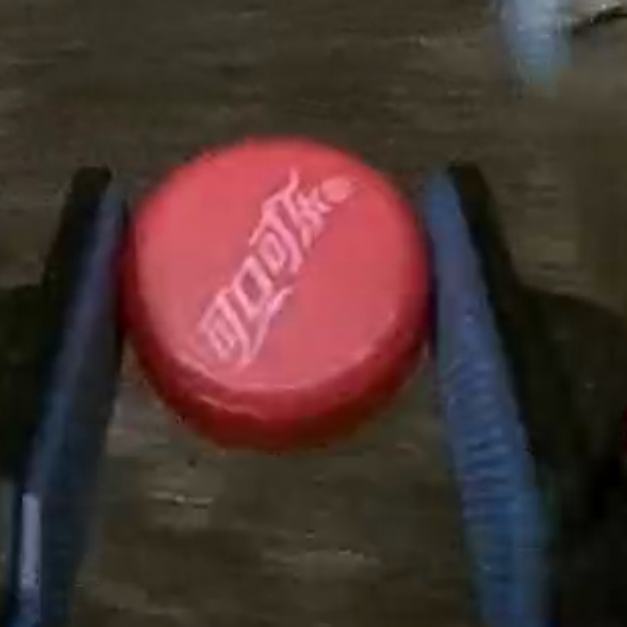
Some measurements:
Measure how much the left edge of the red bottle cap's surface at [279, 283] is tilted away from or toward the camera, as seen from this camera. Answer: 1 degree toward the camera
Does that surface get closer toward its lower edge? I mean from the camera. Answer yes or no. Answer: Yes
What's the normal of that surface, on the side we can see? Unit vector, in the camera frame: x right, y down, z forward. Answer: (0.05, -0.31, -0.95)
